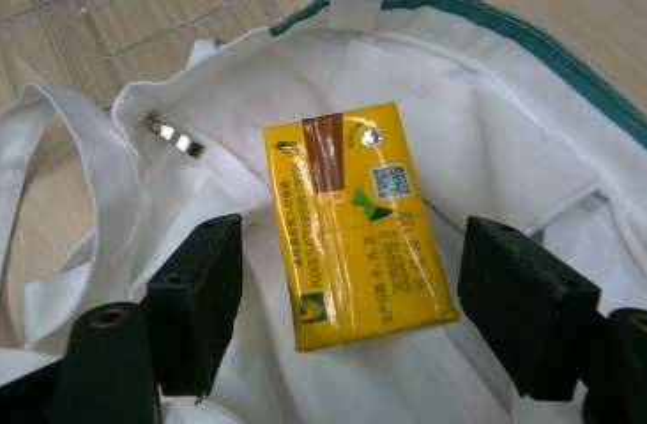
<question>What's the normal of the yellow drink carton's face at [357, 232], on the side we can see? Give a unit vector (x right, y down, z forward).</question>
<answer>[-0.10, -0.34, -0.93]</answer>
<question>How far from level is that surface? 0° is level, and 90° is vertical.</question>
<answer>4°</answer>
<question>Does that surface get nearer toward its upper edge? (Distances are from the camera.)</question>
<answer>no</answer>
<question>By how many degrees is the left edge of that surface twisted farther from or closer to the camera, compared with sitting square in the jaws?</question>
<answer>7° farther</answer>
